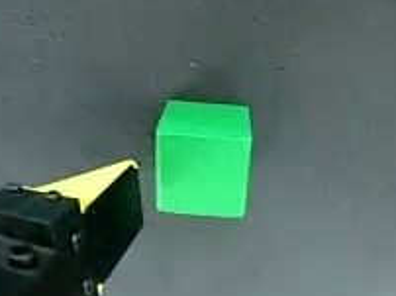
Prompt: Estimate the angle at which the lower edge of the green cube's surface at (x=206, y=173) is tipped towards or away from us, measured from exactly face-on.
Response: Away by 31 degrees.

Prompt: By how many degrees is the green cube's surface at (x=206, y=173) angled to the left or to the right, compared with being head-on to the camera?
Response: Left by 3 degrees.

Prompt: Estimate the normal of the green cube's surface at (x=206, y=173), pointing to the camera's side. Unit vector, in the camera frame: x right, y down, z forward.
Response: [-0.06, 0.45, -0.89]

